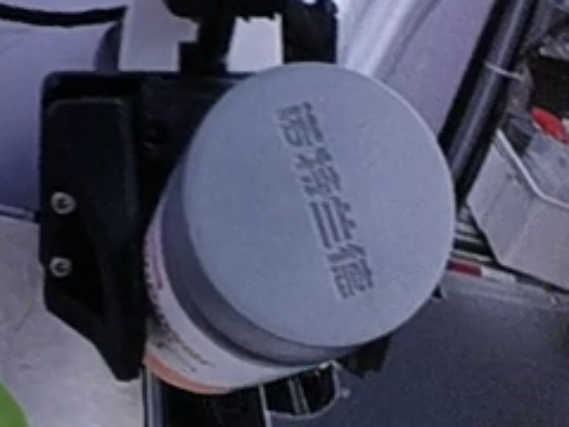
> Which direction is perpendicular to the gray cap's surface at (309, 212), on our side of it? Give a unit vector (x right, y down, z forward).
x=0.24, y=-0.29, z=-0.93
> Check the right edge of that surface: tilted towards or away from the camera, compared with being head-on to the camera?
Away.
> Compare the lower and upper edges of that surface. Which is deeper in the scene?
Upper.
